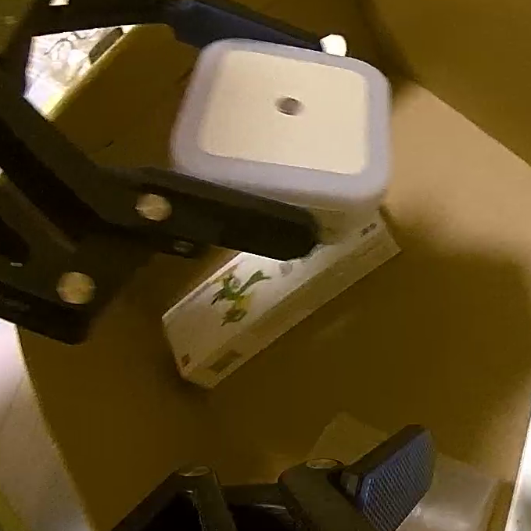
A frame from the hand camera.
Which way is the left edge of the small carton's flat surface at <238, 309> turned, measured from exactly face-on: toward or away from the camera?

Away from the camera

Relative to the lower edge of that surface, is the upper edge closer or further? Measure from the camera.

Further

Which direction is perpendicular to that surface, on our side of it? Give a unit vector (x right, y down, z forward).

[-0.49, -0.39, -0.78]

